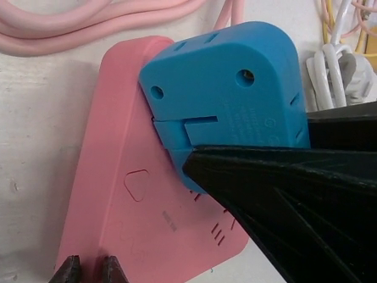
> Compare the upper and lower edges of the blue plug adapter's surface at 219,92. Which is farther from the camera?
lower
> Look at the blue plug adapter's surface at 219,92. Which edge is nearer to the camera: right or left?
right
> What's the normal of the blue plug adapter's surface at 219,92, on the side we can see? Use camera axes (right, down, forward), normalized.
x=-0.48, y=0.56, z=-0.67
